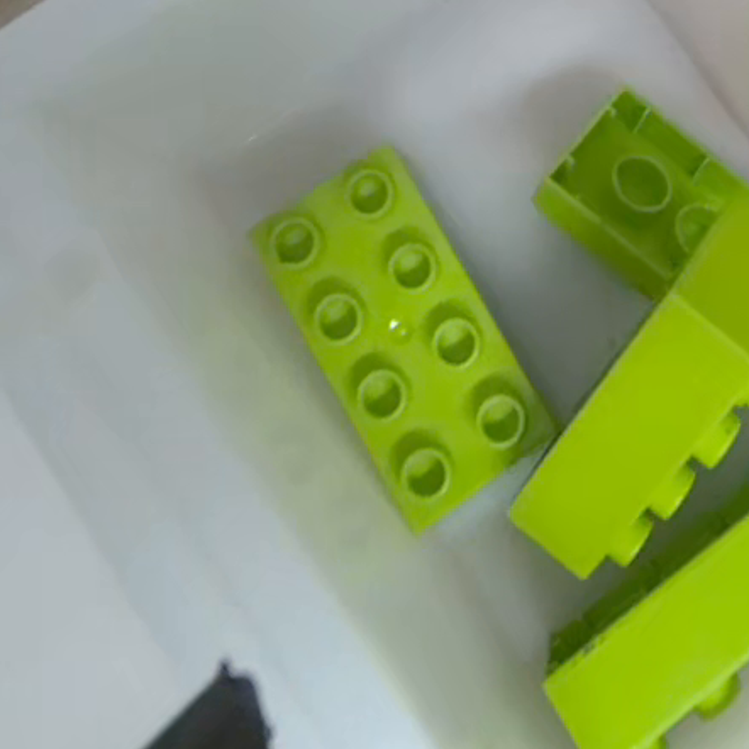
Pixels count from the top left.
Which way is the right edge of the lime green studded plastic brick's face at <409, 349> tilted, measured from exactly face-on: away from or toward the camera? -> toward
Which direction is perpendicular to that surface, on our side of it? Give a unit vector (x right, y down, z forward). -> x=-0.18, y=0.03, z=-0.98
